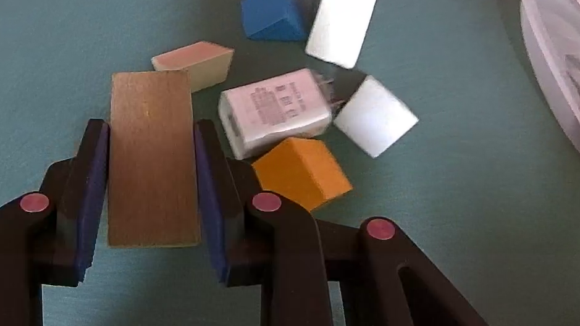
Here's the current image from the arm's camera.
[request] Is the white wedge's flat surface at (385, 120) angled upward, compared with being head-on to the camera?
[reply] No.
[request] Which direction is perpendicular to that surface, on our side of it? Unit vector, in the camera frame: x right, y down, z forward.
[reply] [-0.54, 0.68, -0.50]
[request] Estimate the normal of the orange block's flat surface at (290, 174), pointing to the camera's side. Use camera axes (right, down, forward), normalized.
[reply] [-0.37, 0.00, -0.93]
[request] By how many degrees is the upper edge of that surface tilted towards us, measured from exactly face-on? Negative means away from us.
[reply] 2
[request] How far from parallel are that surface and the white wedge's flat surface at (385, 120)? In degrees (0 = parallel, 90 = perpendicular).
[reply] 49 degrees.
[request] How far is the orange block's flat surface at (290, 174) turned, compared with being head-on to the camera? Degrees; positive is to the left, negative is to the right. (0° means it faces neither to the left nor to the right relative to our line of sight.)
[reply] 22
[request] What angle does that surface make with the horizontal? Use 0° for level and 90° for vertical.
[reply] 44 degrees.
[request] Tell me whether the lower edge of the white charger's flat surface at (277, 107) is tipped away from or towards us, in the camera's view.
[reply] Towards.
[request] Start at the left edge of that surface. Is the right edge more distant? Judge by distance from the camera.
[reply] Yes.
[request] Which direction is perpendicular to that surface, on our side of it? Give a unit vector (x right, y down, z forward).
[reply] [0.26, -0.34, -0.90]
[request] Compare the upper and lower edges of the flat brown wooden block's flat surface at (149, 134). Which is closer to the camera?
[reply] Lower.
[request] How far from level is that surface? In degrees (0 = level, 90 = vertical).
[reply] 5 degrees.
